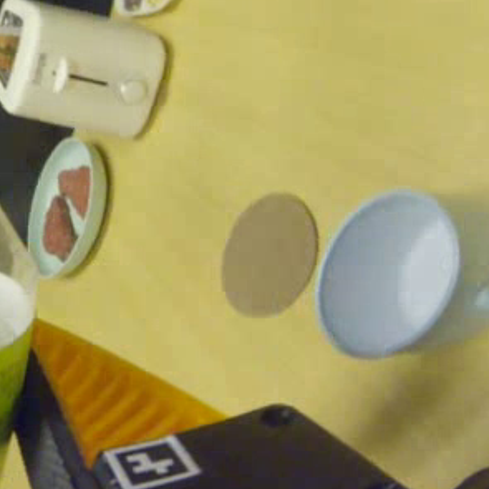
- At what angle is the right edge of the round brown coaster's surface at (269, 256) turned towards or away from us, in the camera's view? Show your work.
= Normal (right, down, forward): x=-0.78, y=-0.17, z=-0.60
Result: 49° towards
